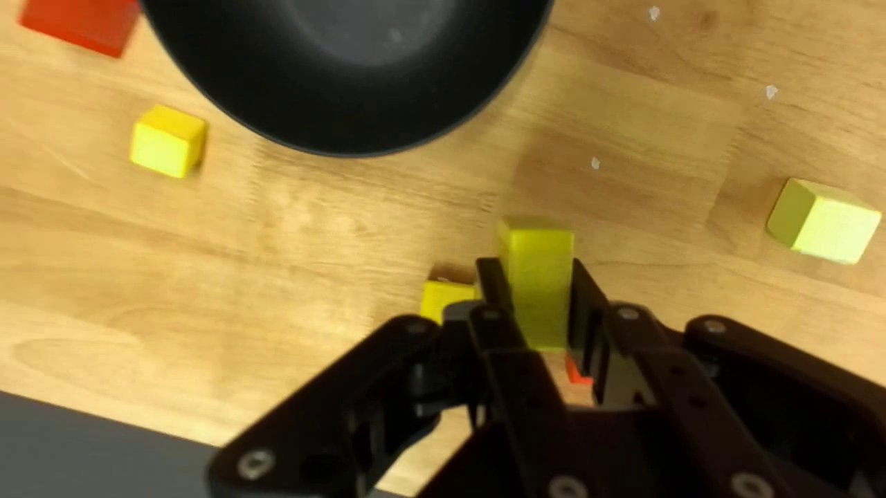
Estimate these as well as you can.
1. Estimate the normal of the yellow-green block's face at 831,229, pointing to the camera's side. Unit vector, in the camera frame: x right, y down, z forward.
x=-0.11, y=0.30, z=-0.95
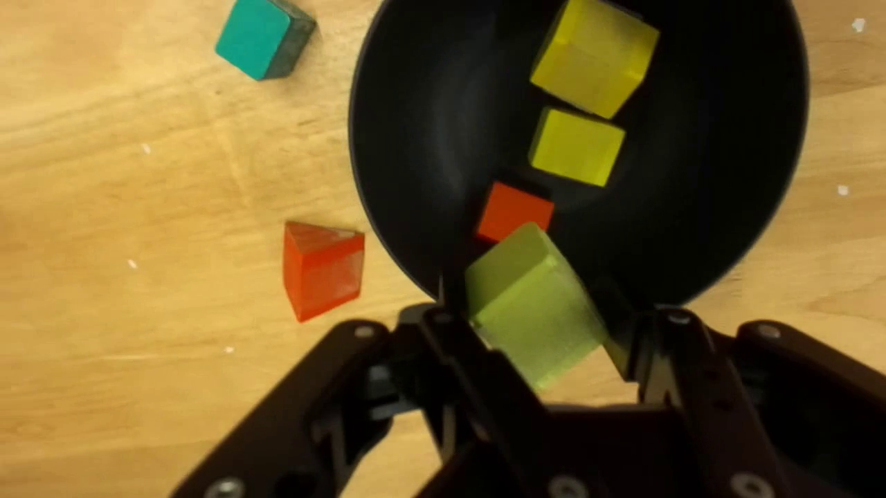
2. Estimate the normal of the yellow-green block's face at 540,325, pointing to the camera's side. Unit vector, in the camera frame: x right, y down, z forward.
x=0.13, y=0.21, z=-0.97
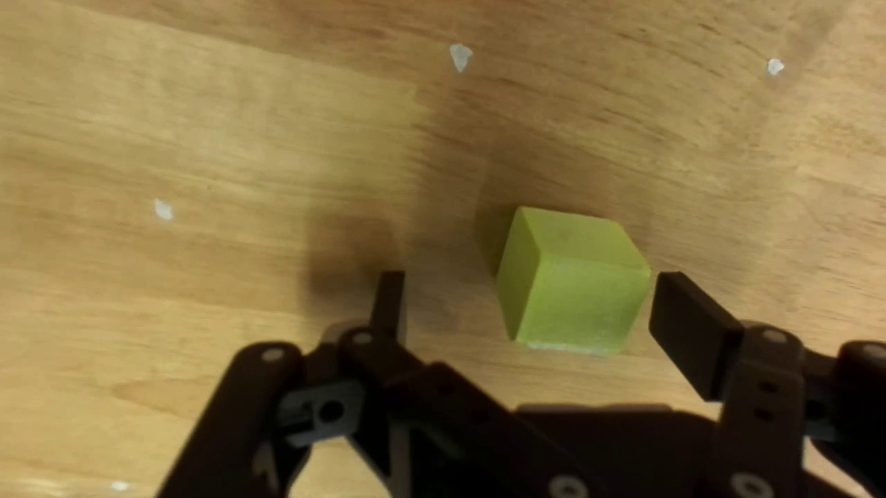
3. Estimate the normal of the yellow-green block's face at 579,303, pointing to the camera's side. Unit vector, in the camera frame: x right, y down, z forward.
x=0.11, y=0.37, z=-0.92
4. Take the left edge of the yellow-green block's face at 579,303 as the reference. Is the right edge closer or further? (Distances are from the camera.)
further
